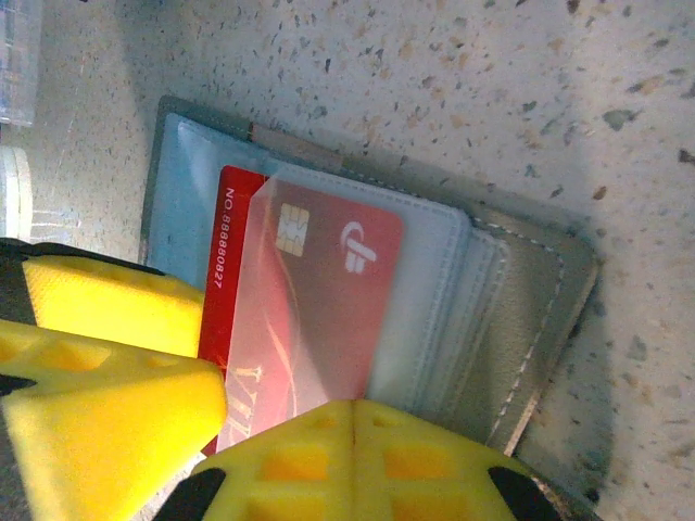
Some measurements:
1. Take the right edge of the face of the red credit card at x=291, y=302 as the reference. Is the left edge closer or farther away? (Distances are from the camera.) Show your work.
Normal (right, down, forward): [-0.57, 0.08, -0.82]
Result: Farther away
